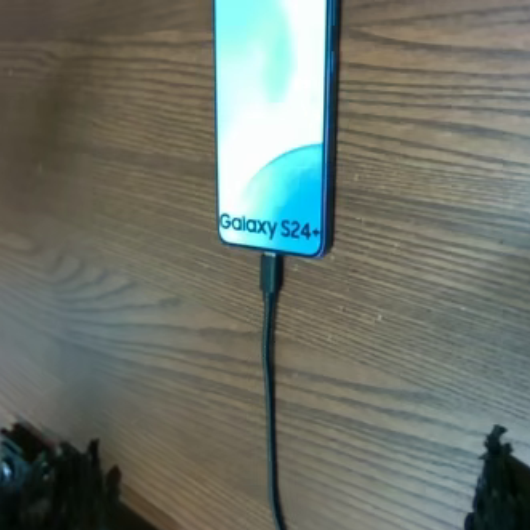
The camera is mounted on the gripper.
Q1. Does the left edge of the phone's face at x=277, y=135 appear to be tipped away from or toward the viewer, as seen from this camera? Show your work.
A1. Normal (right, down, forward): [-0.63, 0.14, -0.76]
Result: Away.

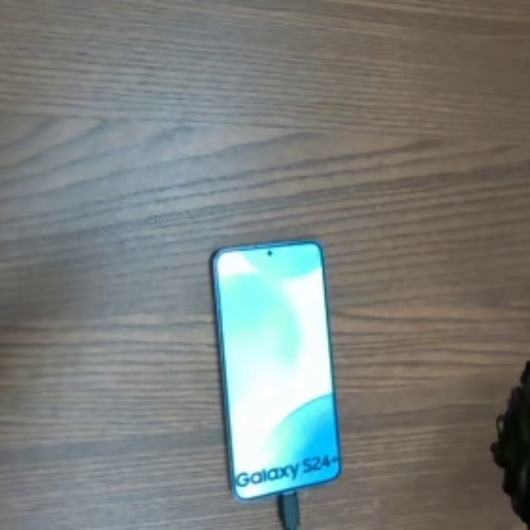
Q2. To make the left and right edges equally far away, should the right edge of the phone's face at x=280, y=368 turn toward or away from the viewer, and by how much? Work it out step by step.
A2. Normal (right, down, forward): [0.36, 0.05, -0.93]
Result: Turn it 23 deg toward the viewer.

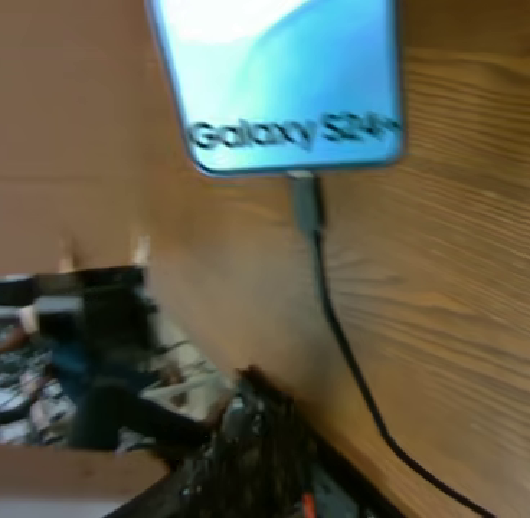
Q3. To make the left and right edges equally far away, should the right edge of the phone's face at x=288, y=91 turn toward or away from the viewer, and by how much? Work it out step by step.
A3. Normal (right, down, forward): [-0.25, 0.41, -0.88]
Result: Turn it 13 deg away from the viewer.

